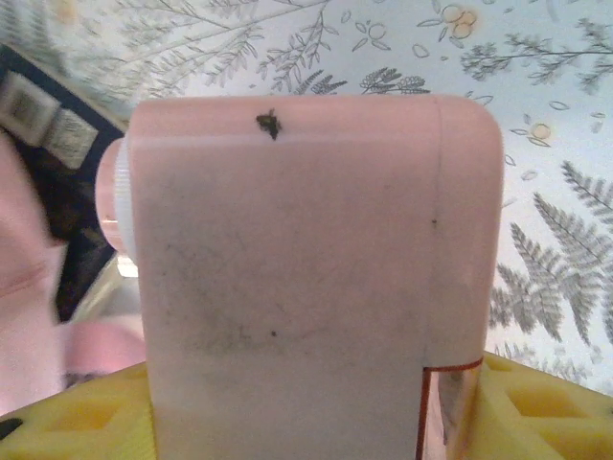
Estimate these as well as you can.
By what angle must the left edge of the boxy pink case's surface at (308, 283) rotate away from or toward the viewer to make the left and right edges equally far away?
turn it 1 degree toward the viewer

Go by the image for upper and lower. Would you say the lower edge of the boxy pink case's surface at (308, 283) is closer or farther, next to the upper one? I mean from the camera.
farther

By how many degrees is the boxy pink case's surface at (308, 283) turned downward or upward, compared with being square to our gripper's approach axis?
13 degrees up

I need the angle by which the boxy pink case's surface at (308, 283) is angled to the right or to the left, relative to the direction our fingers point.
2 degrees left

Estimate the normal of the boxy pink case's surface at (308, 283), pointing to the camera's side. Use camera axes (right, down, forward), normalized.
(-0.03, 0.20, -0.98)

